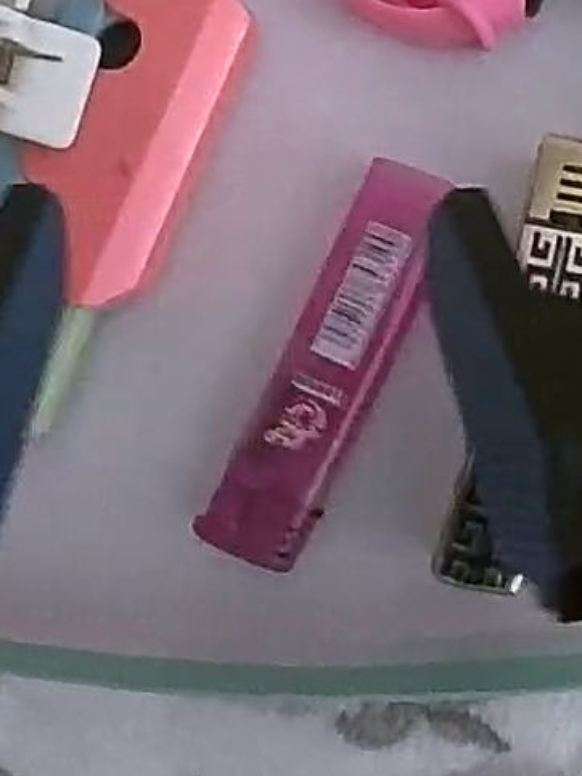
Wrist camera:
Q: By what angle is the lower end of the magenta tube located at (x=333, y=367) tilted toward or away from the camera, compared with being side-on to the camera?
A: away by 3 degrees
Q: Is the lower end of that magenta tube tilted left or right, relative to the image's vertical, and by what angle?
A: left by 24 degrees
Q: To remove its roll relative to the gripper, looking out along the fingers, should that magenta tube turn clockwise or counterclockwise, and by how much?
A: turn it counterclockwise by 27 degrees
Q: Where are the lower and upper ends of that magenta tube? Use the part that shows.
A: (x=242, y=562) and (x=416, y=166)
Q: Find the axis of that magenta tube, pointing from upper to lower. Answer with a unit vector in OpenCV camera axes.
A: (-0.39, 0.92, 0.08)
